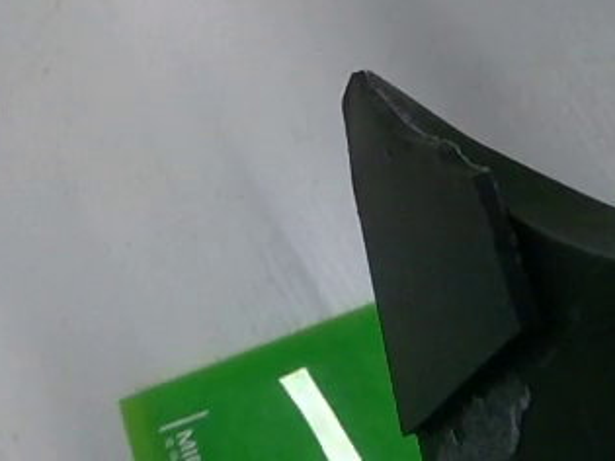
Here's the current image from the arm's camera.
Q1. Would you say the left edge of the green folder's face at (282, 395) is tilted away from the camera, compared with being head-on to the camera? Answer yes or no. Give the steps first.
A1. Normal (right, down, forward): [-0.28, -0.01, -0.96]
Result: yes

